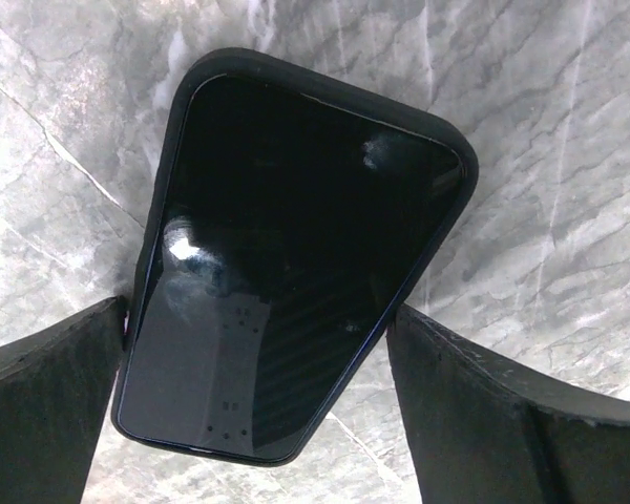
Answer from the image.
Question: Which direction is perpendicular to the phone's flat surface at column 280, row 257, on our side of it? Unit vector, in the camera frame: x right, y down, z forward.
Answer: x=0.07, y=0.56, z=-0.83

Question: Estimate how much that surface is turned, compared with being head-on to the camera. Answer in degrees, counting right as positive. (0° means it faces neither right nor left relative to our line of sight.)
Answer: 1

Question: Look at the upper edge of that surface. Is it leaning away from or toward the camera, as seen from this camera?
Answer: toward

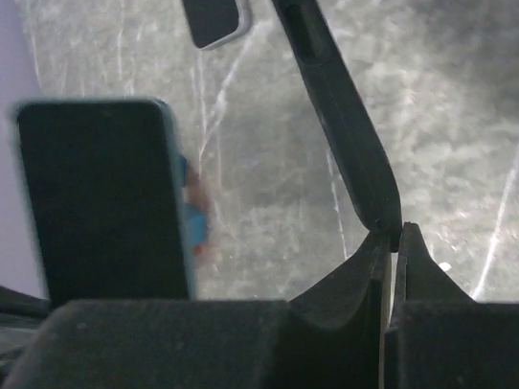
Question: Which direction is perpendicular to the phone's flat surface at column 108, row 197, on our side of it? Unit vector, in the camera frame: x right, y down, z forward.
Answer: x=-0.16, y=0.28, z=-0.95

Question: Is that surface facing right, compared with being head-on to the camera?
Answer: no

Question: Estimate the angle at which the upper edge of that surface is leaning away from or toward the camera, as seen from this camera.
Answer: 18 degrees toward

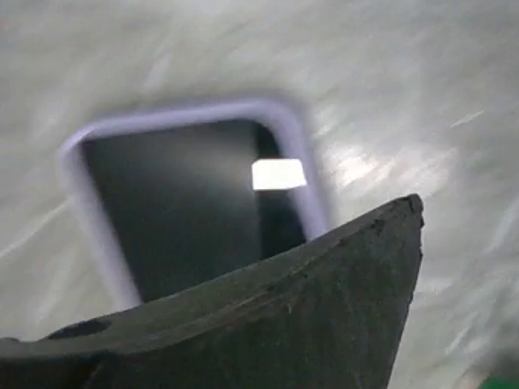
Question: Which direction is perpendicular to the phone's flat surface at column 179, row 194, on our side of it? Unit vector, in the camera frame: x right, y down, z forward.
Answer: x=-0.21, y=0.39, z=-0.90

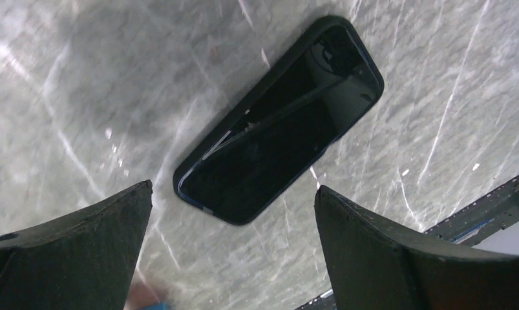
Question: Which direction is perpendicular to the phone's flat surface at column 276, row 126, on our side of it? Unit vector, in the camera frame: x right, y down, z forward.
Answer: x=0.35, y=0.51, z=-0.79

